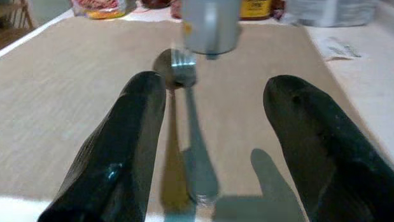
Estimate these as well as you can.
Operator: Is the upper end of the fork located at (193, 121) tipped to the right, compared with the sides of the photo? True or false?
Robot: false
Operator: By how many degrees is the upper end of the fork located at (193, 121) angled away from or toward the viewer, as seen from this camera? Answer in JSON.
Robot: {"direction": "away", "degrees": 50}
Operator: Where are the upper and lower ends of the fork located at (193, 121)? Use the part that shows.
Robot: (182, 47) and (205, 205)
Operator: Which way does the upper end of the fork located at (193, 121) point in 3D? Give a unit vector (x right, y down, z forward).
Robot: x=-0.12, y=-0.67, z=0.73
